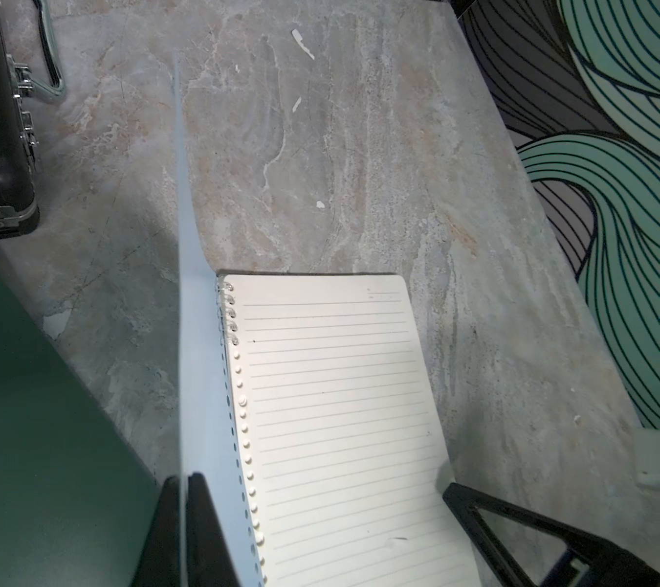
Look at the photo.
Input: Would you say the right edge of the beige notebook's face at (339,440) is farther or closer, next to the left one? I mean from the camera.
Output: Farther
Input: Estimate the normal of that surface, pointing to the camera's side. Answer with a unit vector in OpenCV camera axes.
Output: (0.60, -0.26, -0.75)
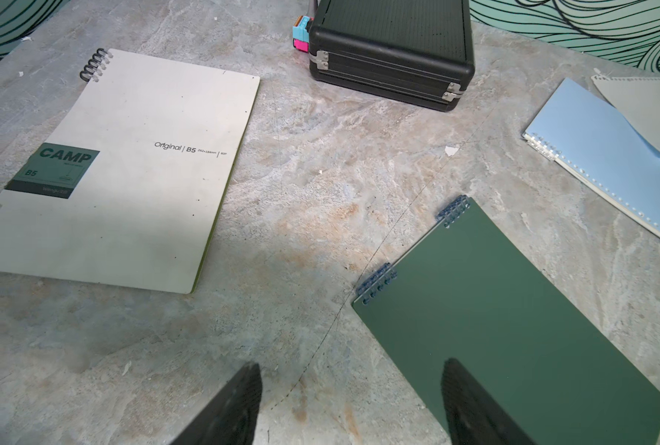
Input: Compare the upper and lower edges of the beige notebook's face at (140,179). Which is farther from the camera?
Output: Upper
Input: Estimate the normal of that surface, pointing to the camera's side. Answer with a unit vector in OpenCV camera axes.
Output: (0.05, -0.42, -0.91)
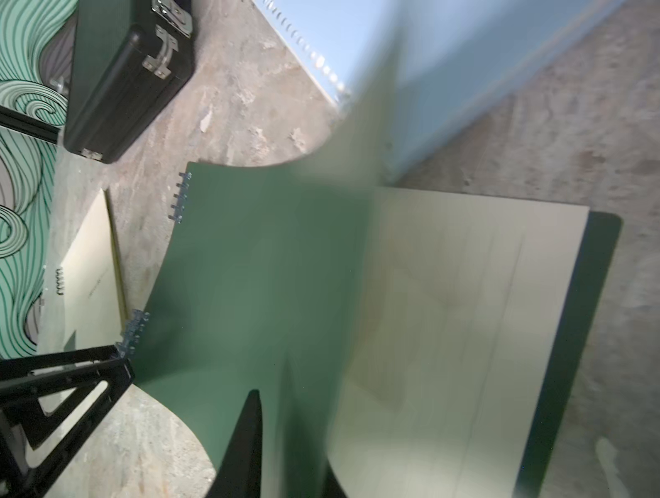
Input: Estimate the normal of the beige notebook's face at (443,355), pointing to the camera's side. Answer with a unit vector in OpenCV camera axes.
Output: (-0.45, -0.14, -0.88)
